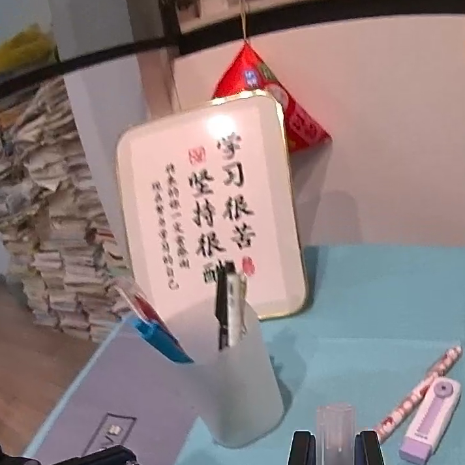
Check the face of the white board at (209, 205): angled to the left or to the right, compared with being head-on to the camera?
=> Left.
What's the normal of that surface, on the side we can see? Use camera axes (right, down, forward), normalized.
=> x=-0.24, y=0.00, z=-0.97
